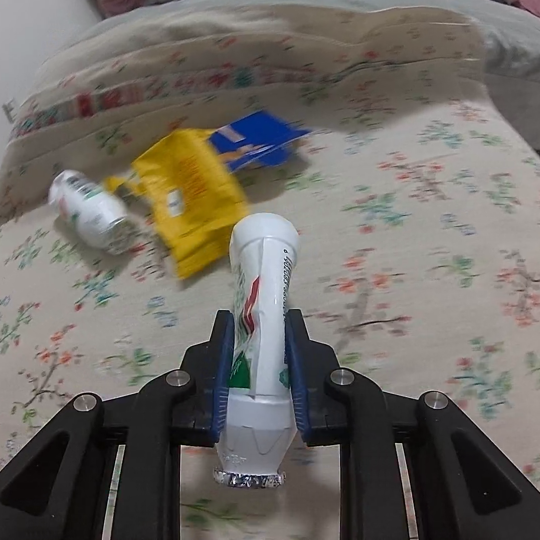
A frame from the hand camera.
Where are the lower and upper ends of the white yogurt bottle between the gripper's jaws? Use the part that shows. [254, 488] and [265, 212]
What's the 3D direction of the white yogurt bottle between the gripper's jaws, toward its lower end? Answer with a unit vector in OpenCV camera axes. x=-0.01, y=0.77, z=-0.64
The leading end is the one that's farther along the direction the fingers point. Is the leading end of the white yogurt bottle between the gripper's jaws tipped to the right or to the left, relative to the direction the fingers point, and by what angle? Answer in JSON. {"direction": "right", "degrees": 2}
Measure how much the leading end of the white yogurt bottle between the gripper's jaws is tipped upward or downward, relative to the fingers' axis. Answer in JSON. {"direction": "up", "degrees": 30}
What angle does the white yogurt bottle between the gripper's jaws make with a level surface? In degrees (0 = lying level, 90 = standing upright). 9 deg
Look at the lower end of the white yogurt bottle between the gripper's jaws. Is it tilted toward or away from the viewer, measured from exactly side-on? Toward
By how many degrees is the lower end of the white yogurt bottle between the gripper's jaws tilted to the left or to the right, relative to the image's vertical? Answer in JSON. {"direction": "left", "degrees": 2}
